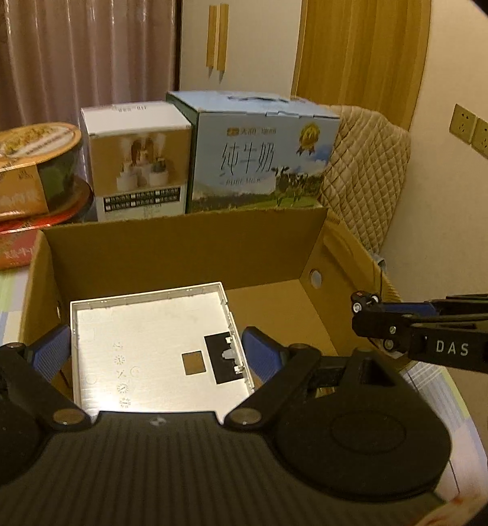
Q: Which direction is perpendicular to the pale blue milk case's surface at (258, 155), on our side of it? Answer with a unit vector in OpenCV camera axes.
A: [0.49, 0.67, -0.57]
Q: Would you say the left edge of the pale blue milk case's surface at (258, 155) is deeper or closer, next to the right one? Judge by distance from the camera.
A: Closer.
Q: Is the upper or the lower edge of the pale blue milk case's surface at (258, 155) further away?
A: Lower.
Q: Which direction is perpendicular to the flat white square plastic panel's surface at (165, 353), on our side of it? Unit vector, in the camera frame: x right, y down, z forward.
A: [0.17, -0.59, -0.79]
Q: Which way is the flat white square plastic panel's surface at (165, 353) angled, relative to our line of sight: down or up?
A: Up.
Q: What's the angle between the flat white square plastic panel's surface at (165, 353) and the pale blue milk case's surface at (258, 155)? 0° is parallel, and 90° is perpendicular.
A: 82°.
